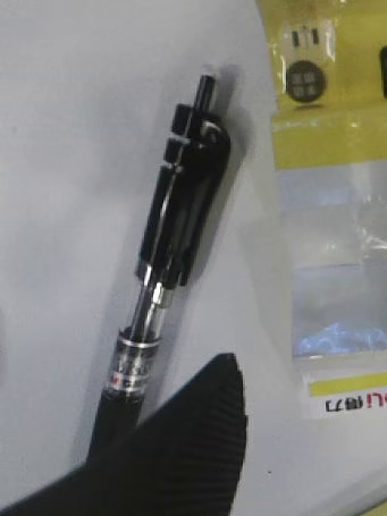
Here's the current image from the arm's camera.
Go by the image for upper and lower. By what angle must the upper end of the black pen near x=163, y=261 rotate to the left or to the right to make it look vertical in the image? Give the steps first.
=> Ends: upper x=217, y=79; lower x=104, y=459
Result: turn it 17° left
